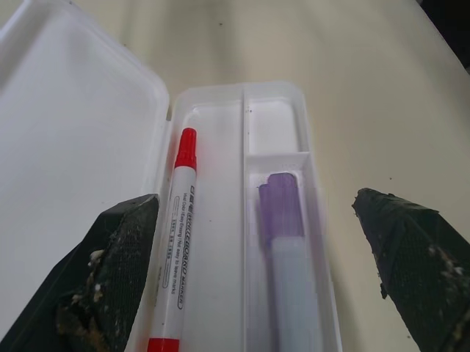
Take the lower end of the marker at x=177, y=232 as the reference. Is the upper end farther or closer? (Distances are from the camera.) Farther
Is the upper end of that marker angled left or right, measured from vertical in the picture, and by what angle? 6° right
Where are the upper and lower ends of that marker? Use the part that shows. x=189, y=128 and x=164, y=351
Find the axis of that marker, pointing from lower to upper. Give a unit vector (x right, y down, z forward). x=0.01, y=-0.87, z=0.50
